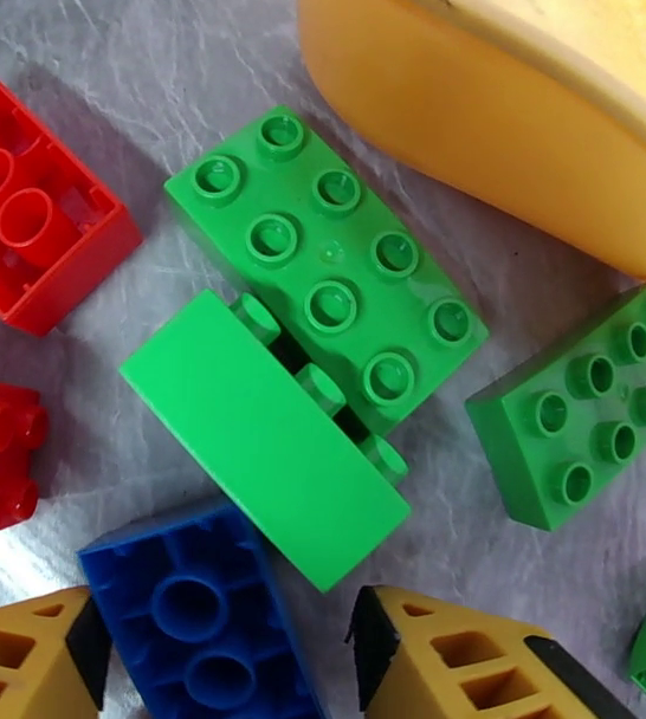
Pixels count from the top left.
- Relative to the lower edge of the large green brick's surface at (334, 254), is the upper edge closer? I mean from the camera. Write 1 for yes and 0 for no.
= 0
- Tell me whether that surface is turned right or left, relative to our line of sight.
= Right.
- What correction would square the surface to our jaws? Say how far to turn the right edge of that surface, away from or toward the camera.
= Turn it away from the camera by 3°.
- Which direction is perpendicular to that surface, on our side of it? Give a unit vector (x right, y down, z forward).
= x=0.14, y=-0.13, z=-0.98
